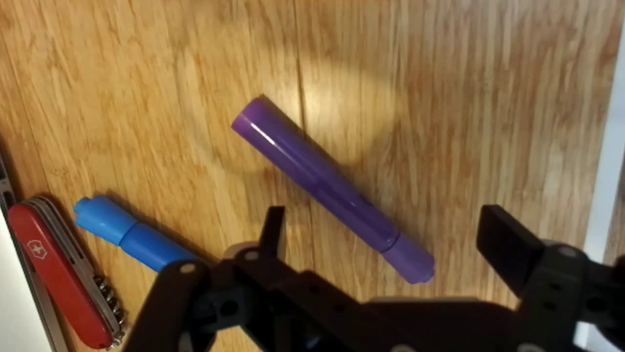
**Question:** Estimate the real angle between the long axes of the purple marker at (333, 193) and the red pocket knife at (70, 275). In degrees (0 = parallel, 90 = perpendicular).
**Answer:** 27°

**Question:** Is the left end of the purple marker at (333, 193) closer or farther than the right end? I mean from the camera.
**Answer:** closer

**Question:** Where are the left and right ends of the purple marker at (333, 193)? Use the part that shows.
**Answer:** (240, 112) and (431, 278)

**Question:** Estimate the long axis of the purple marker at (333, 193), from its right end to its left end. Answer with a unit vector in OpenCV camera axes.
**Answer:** [-0.75, -0.65, -0.15]

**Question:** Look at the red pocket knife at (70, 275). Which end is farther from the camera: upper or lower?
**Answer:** lower

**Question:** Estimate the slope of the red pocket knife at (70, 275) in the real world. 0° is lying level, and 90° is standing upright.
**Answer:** 3°

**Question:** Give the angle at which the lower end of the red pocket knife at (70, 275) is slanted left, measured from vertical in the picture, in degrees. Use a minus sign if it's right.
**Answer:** -30

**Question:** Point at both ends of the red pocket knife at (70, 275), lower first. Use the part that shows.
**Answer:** (112, 348) and (26, 200)

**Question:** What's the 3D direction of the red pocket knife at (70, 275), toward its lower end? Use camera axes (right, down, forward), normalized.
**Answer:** [0.37, 0.91, 0.18]

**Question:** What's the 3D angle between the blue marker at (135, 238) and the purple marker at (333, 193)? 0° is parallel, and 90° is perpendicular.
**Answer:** 10°

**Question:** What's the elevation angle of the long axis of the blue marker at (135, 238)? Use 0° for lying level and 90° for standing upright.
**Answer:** 0°

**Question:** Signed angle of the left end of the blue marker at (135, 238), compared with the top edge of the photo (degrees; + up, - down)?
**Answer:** 30

